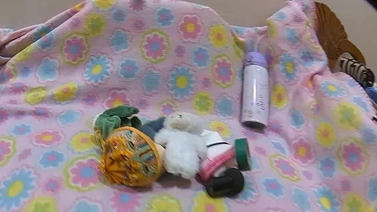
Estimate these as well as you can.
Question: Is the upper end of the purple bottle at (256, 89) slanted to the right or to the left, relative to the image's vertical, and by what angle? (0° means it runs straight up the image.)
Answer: 2° to the right

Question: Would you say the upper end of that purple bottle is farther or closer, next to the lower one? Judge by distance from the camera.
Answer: farther

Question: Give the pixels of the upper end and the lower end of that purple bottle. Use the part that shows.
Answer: (255, 51) and (253, 128)

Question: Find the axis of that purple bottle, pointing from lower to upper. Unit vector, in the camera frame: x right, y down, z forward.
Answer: [0.14, -0.93, 0.34]

